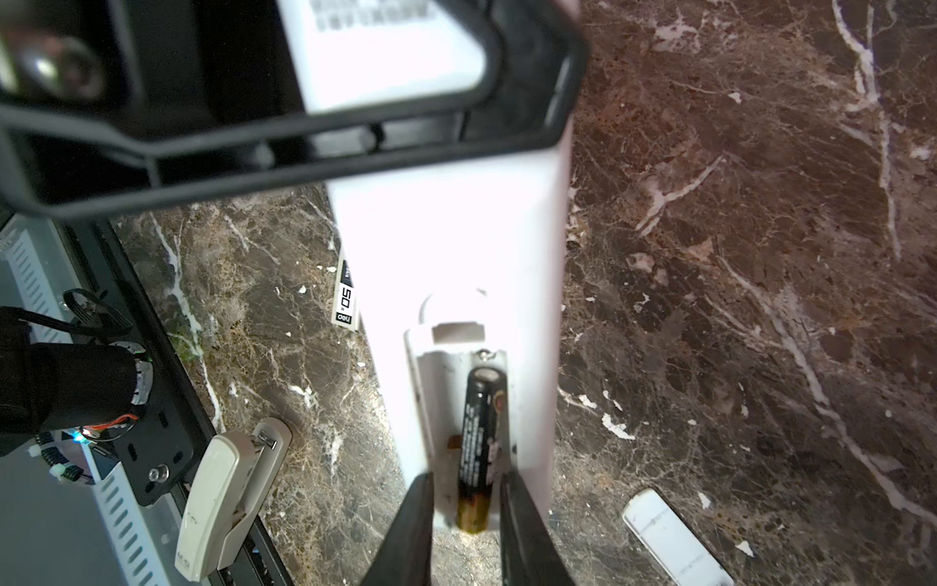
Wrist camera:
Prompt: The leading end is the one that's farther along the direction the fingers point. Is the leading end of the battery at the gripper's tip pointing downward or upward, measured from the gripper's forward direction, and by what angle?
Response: 74 deg up.

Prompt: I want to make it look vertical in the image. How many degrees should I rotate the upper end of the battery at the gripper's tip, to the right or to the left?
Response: Turn it 6 deg left.

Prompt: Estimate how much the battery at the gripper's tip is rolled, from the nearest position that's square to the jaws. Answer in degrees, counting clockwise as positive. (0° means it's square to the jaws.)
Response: 5

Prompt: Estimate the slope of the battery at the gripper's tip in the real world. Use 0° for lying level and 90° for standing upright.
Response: 18 deg.

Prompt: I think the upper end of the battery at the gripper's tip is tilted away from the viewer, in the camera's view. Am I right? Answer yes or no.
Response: No.

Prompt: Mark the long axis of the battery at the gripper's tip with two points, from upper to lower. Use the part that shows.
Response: (487, 366) and (470, 533)

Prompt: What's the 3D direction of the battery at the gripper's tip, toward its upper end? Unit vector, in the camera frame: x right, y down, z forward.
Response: (0.09, -0.98, -0.16)

